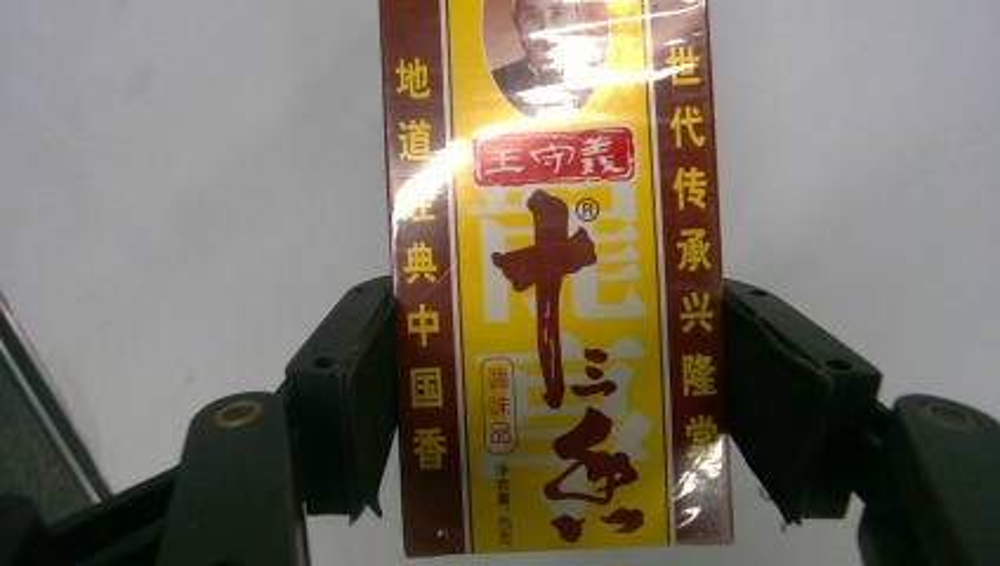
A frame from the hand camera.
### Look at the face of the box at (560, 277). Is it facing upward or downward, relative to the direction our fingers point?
Up

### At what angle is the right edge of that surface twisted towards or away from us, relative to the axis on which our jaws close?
1 deg towards

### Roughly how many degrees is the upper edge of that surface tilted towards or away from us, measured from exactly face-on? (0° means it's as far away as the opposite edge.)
0 deg

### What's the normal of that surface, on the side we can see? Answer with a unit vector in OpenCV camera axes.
[-0.01, 0.01, -1.00]

